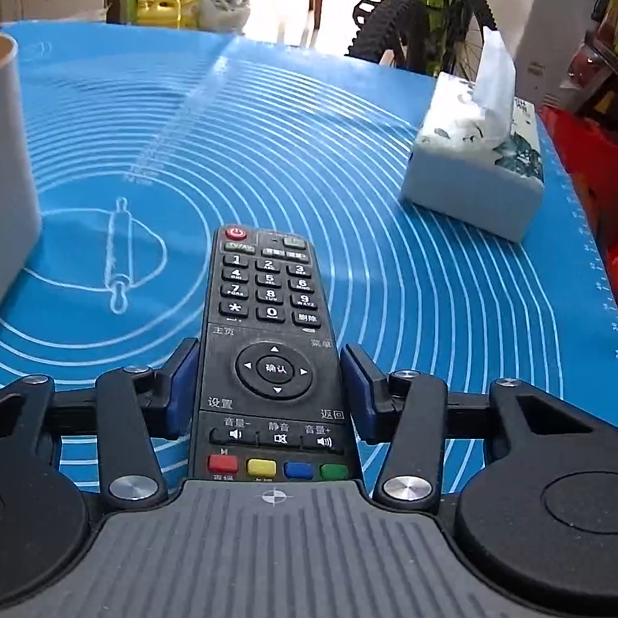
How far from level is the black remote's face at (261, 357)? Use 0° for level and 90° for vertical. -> 11°
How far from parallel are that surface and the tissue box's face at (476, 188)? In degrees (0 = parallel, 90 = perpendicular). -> 82°
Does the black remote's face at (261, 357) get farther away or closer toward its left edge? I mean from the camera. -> Closer
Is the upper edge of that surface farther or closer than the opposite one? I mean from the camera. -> Farther
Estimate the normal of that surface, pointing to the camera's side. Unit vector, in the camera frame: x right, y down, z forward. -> (0.19, -0.74, -0.65)
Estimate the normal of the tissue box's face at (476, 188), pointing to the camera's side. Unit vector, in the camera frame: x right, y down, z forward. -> (-0.35, 0.68, -0.65)
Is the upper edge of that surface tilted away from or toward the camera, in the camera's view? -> Toward
